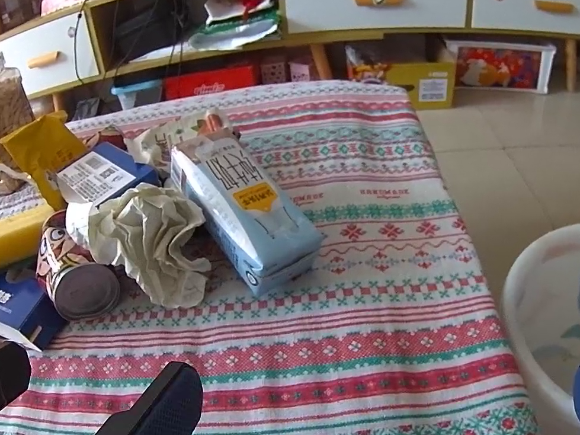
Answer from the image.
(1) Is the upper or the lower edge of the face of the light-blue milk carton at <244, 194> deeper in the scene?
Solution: Upper
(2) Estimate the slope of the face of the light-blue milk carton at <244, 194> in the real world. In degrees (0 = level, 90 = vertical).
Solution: 19 deg
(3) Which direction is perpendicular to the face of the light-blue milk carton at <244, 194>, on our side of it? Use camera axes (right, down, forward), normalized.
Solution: (0.15, -0.66, -0.73)
